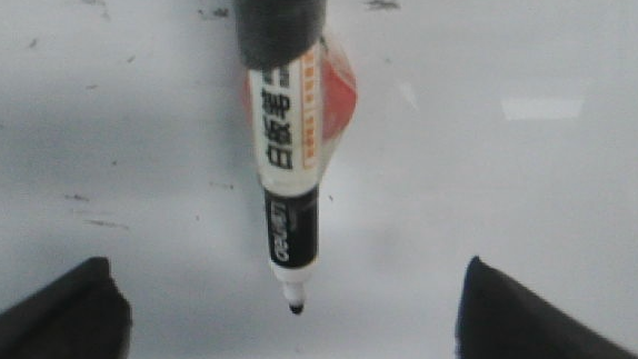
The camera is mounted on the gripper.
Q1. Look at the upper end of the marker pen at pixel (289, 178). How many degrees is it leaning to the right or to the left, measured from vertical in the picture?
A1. 2° left

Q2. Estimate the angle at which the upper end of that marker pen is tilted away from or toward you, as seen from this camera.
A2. 46° toward

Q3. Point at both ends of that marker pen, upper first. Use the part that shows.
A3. (284, 42) and (294, 314)

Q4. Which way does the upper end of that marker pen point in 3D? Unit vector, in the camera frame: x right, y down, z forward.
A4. [0.01, -0.74, -0.68]

